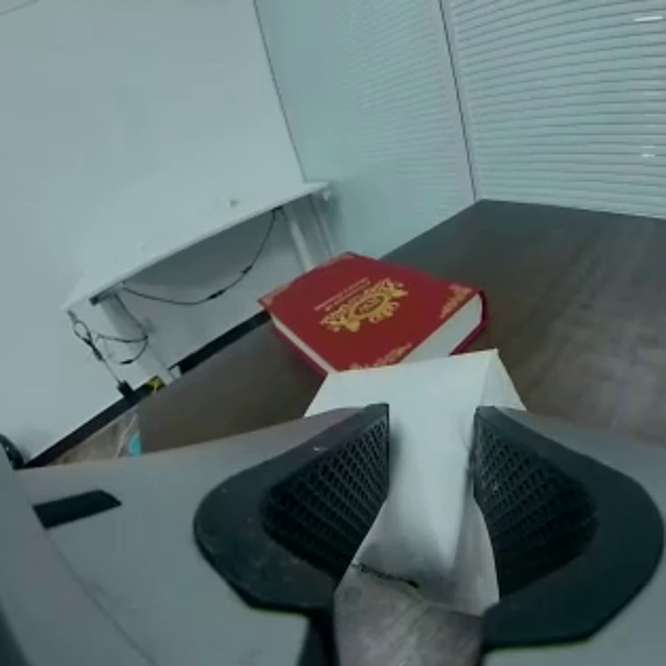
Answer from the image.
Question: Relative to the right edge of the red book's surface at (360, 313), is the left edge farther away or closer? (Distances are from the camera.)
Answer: farther away

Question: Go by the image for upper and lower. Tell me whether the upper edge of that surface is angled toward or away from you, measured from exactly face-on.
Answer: away

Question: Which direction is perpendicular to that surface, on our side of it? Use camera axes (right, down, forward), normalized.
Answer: (-0.35, -0.76, -0.55)

